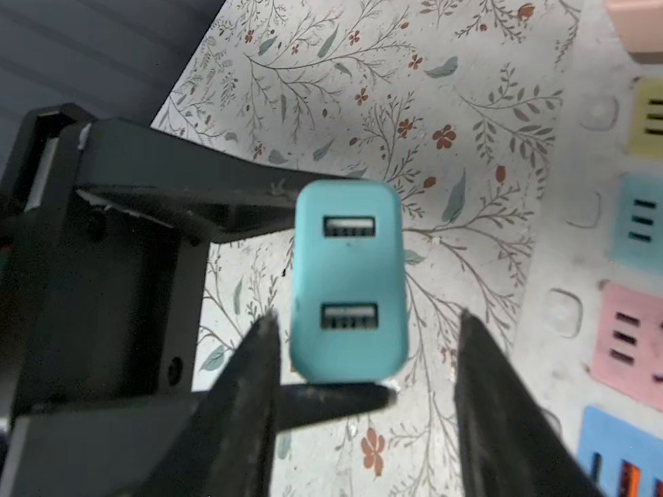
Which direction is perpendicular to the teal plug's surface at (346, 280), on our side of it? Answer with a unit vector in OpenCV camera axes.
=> (0.01, -0.15, -0.99)
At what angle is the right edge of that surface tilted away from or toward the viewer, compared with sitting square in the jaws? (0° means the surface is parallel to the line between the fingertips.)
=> 4° away
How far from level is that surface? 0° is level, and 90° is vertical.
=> 46°
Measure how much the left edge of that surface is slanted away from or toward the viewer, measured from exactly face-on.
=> 3° toward
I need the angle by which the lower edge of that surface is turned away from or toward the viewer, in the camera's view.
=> 5° toward
